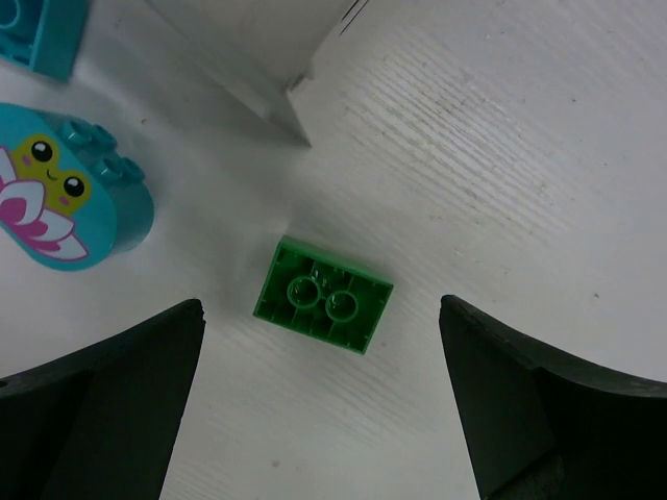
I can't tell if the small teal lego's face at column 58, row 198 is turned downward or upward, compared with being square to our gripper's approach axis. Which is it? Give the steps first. Normal (right, down, forward): [0.02, 0.21, -0.98]
Fingers: [0.00, -0.76, 0.65]
Result: up
